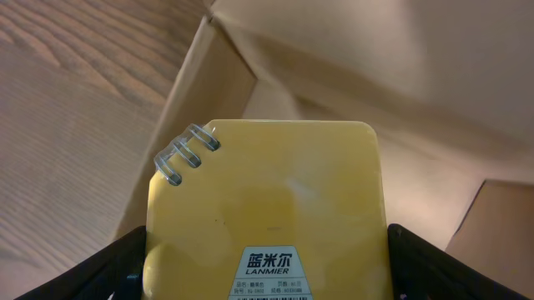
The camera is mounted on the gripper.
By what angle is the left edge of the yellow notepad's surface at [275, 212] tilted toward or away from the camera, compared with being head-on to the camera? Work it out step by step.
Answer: Normal (right, down, forward): [0.02, -0.26, -0.97]
Result: 3 degrees toward the camera
